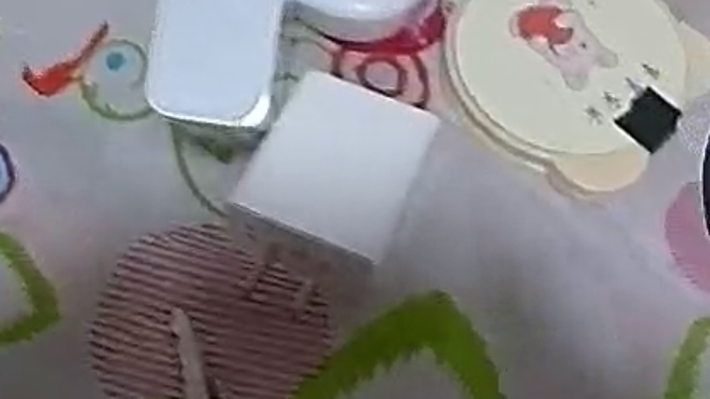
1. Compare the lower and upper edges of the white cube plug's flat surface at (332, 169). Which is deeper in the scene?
Upper.
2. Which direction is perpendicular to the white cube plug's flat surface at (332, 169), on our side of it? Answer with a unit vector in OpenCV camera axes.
x=0.08, y=-0.46, z=-0.88
